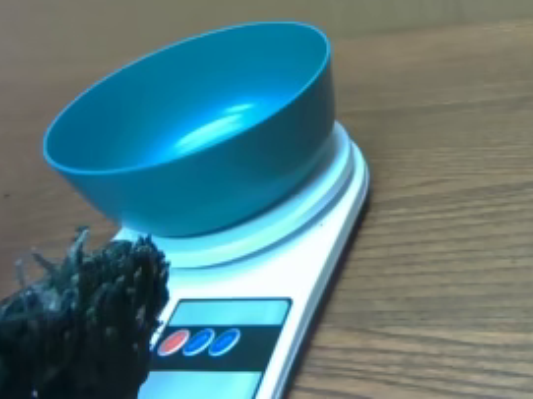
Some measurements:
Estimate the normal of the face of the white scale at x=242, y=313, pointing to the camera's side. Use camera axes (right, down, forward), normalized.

(-0.35, -0.71, -0.61)

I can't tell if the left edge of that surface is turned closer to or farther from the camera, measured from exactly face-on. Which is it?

Farther.

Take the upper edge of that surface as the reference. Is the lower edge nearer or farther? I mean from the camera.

Nearer.

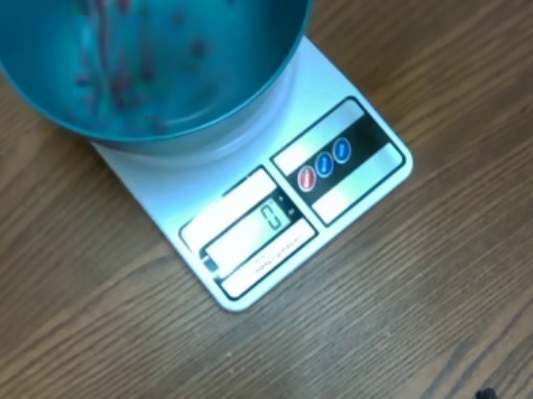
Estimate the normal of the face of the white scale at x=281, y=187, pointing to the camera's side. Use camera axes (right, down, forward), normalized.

(0.08, -0.21, -0.97)

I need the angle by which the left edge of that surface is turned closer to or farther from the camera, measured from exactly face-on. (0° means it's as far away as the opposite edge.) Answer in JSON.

{"direction": "closer", "degrees": 7}

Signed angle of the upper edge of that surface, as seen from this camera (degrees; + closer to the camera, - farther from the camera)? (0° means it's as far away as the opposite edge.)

-13

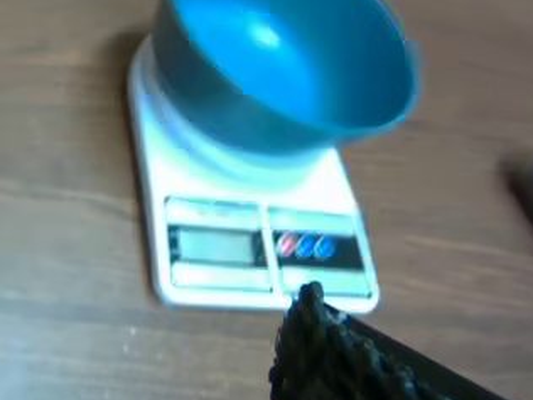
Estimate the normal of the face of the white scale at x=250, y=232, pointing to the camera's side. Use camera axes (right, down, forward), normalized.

(0.58, -0.34, -0.74)

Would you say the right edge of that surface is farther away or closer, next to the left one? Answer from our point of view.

Farther away.

